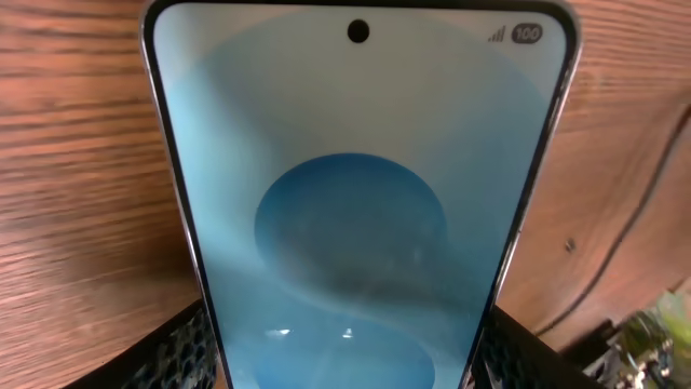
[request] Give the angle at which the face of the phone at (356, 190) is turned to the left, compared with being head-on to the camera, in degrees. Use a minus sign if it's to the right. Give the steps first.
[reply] Normal (right, down, forward): x=0.00, y=0.46, z=-0.89
Result: -2
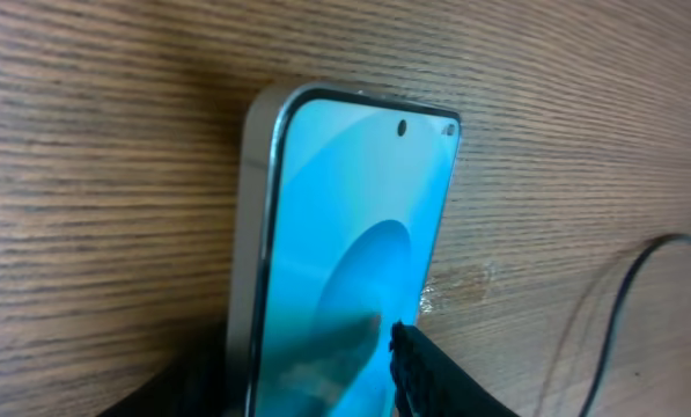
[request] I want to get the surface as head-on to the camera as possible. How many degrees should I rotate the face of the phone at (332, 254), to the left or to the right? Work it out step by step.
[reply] Normal (right, down, forward): x=0.64, y=0.28, z=-0.72
Result: turn it to the left by 41 deg
